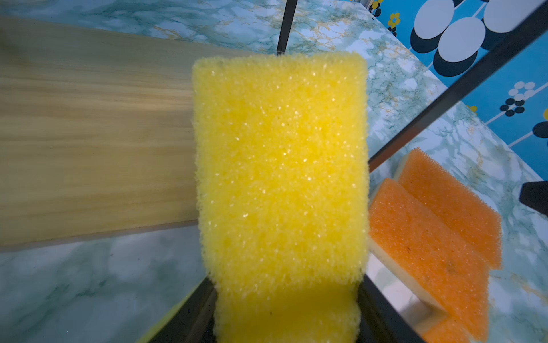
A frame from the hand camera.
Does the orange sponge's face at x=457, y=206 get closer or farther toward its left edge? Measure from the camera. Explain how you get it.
Normal (right, down, forward): [0.22, -0.47, -0.86]
Result: Closer
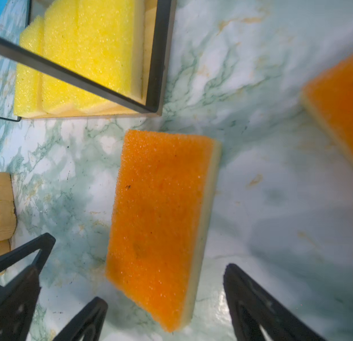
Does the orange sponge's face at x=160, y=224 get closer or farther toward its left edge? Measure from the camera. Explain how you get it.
Normal (right, down, forward): [-0.46, -0.03, -0.89]
Result: Farther
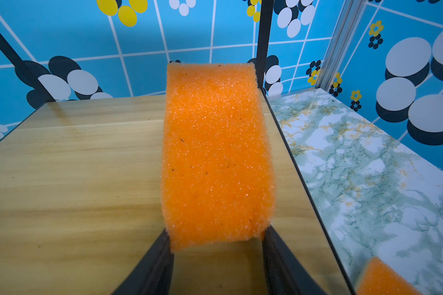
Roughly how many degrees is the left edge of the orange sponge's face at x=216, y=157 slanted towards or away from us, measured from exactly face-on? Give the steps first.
Normal (right, down, forward): [0.11, -0.37, -0.92]
Result: 5 degrees towards
